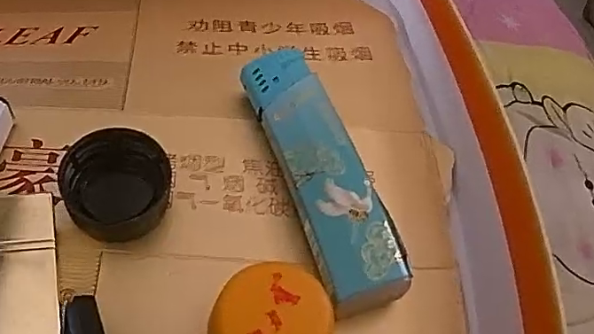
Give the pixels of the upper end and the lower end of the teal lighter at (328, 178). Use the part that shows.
(267, 52) and (377, 309)
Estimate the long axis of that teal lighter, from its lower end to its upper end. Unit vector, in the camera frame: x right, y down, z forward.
[-0.35, -0.80, 0.49]
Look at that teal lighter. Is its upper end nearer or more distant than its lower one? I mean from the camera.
More distant.
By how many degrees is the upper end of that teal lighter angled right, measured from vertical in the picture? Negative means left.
-23
